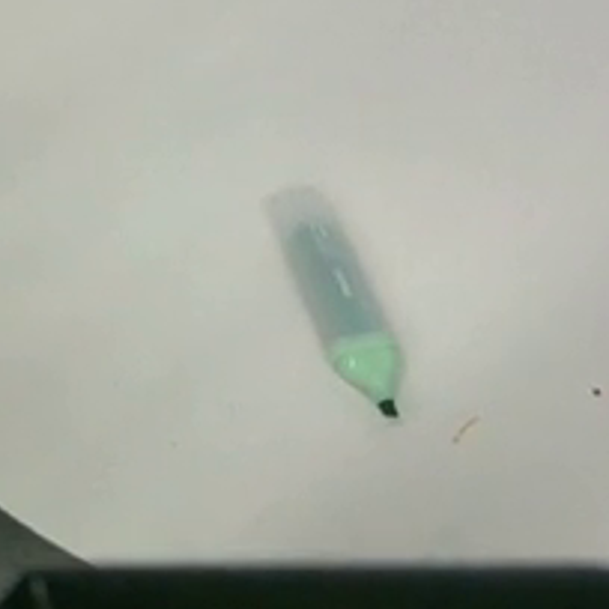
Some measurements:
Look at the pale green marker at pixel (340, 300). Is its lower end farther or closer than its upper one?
Closer

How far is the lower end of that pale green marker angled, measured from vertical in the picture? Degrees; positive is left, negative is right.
-25

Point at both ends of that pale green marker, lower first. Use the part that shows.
(393, 416) and (289, 190)

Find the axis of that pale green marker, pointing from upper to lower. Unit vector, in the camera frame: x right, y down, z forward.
[0.29, 0.77, -0.57]

